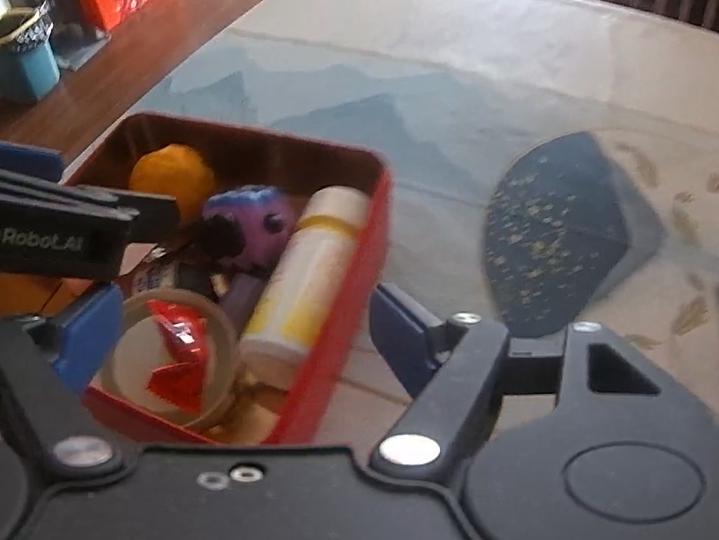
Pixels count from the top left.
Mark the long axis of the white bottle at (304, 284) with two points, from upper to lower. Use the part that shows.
(346, 185) and (259, 381)
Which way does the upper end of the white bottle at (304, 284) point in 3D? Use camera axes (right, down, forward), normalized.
(0.28, -0.78, 0.56)
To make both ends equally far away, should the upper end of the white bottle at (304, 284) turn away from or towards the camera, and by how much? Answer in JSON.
{"turn": "towards", "degrees": 32}
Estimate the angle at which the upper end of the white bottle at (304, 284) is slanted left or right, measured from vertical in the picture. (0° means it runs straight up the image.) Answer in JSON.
{"direction": "right", "degrees": 24}
